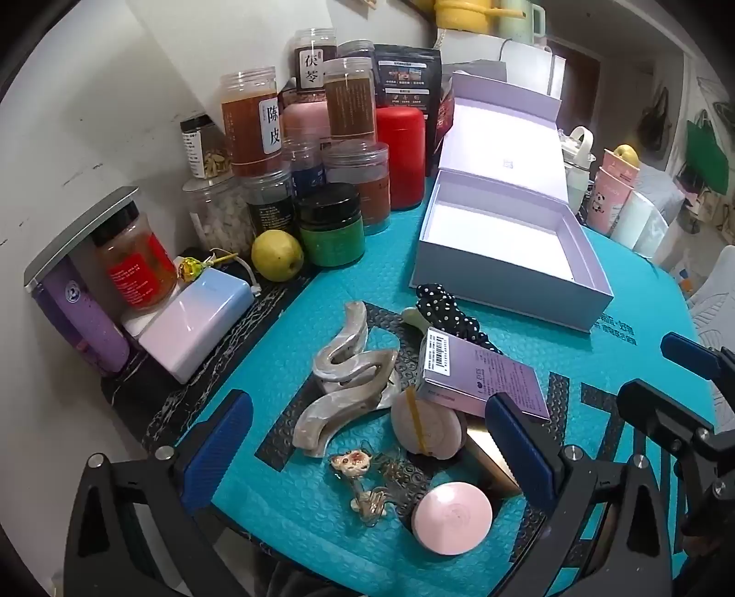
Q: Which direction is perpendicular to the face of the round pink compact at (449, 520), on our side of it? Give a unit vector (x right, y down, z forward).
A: (0.05, -0.69, -0.72)
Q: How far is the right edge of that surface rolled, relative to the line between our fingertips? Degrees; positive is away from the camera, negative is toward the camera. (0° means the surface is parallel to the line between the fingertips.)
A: 2
